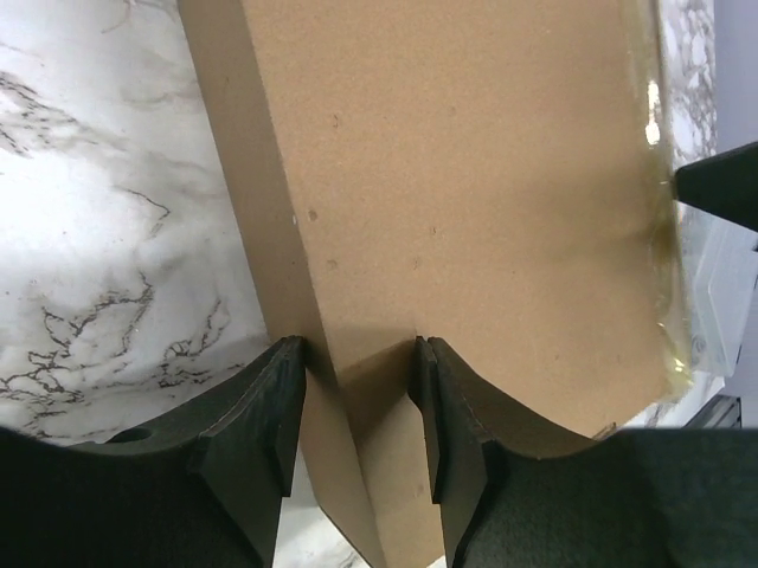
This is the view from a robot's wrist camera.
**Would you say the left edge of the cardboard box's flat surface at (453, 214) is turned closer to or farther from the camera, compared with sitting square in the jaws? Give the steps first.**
Normal (right, down, forward): x=0.55, y=0.05, z=-0.84
Line between the fingertips: x=1.00, y=0.00, z=-0.01
Result: closer

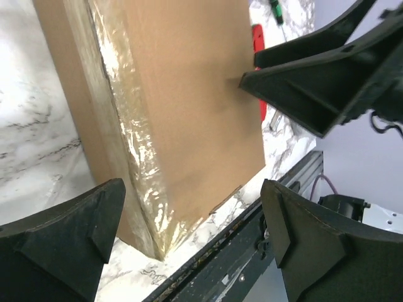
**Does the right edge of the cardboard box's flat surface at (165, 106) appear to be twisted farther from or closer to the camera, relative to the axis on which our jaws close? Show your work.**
Normal (right, down, forward): x=0.77, y=0.06, z=-0.64
Line between the fingertips: x=1.00, y=0.00, z=-0.01
Result: farther

